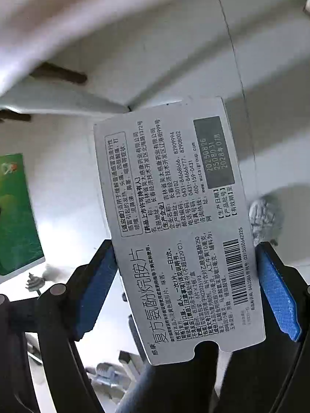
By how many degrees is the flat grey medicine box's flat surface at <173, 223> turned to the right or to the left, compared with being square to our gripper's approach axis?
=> Right by 4 degrees
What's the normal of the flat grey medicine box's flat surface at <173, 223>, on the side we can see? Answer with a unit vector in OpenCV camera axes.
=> [-0.07, 0.05, -1.00]
